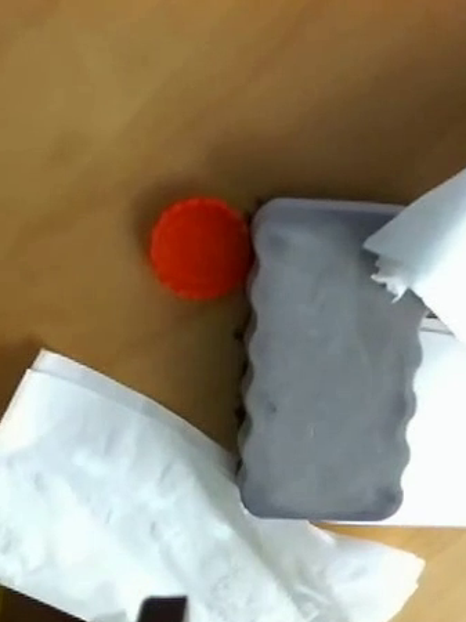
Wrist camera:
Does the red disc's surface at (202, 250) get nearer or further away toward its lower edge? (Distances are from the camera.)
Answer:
further away
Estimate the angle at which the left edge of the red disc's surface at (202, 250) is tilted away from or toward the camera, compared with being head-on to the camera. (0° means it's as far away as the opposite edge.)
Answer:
toward the camera by 3 degrees
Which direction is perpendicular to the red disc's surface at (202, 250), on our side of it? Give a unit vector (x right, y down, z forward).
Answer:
(0.08, 0.37, -0.93)
